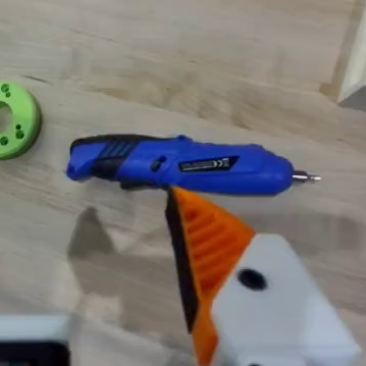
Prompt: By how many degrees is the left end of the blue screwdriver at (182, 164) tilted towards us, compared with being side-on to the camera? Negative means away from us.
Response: 1

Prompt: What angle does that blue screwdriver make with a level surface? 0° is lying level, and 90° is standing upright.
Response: 2 degrees.

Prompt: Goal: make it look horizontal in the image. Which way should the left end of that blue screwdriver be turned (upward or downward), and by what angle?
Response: Turn it downward by 6 degrees.

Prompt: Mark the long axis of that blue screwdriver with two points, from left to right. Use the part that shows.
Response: (68, 151) and (320, 180)

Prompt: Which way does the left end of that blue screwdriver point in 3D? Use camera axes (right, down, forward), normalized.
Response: [-0.99, -0.13, -0.02]

